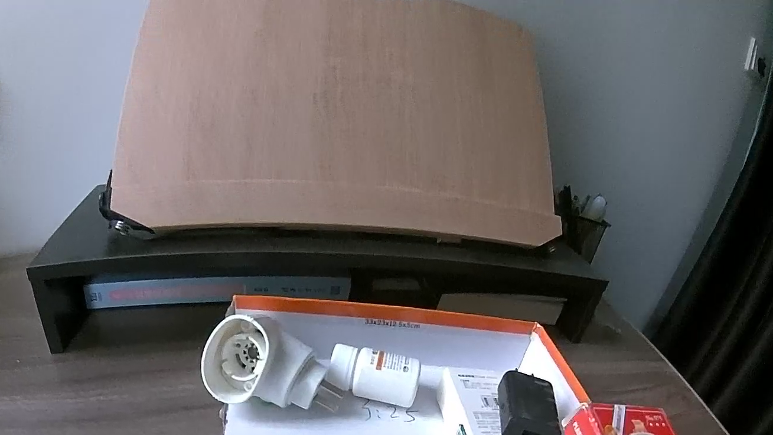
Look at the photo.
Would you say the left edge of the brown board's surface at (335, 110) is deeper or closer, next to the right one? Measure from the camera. closer
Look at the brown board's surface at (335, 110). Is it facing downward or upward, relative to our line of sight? up
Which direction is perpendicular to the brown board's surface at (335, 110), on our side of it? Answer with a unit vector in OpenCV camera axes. (0.34, -0.23, -0.91)
